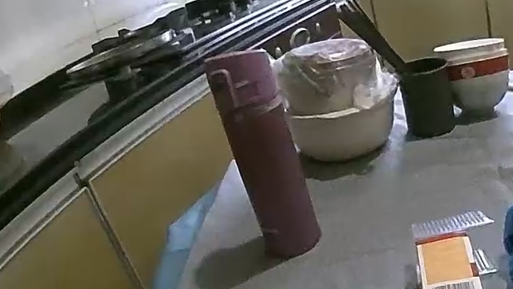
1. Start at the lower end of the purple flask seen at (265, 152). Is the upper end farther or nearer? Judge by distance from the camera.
nearer
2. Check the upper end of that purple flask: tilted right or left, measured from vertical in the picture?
left
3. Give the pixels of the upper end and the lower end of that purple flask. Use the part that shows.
(232, 50) and (300, 254)
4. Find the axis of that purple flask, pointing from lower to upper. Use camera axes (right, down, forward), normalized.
[-0.31, -0.87, -0.38]
